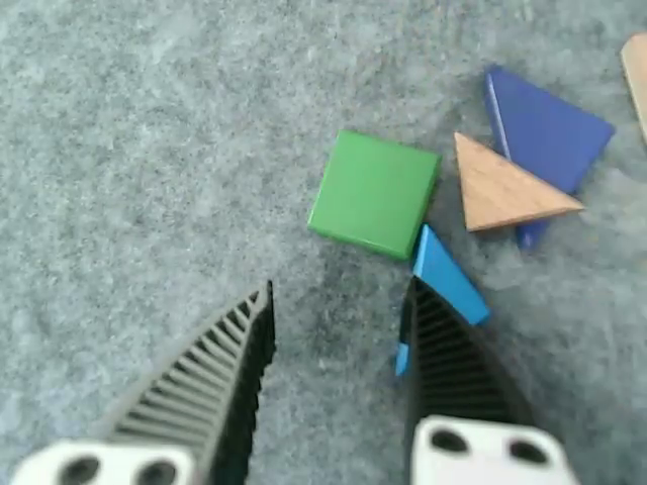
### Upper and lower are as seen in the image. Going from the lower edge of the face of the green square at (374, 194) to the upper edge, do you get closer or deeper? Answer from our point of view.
deeper

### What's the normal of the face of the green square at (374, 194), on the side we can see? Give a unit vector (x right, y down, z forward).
[-0.10, -0.16, -0.98]

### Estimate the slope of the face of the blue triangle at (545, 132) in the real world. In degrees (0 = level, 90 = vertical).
2°

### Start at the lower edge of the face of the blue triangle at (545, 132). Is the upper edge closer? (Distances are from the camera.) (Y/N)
N

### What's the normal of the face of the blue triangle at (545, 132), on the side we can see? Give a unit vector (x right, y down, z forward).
[-0.08, -0.16, -0.98]

